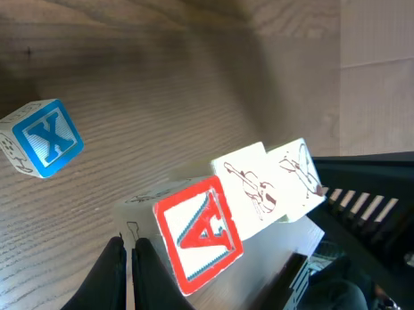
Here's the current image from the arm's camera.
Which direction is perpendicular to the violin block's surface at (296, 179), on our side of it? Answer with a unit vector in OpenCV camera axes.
x=0.57, y=-0.12, z=-0.81

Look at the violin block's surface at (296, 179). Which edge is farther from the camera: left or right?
right

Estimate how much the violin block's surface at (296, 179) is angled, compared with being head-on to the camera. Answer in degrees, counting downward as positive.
-6

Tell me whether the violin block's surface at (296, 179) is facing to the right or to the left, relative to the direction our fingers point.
right

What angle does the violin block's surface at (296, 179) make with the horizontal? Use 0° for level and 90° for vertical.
26°

